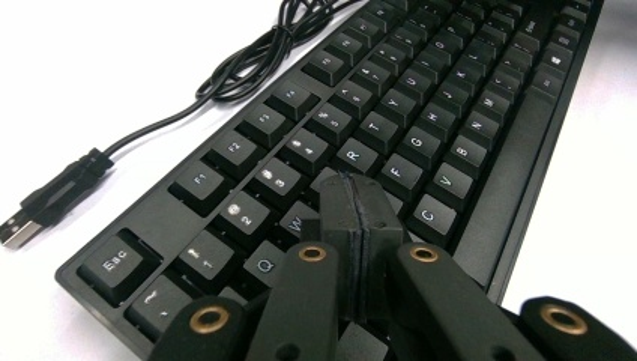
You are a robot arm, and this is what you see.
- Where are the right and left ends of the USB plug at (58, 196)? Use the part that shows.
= (105, 156) and (2, 244)
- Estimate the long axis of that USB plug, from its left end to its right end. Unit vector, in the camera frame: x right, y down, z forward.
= [0.57, -0.73, 0.38]
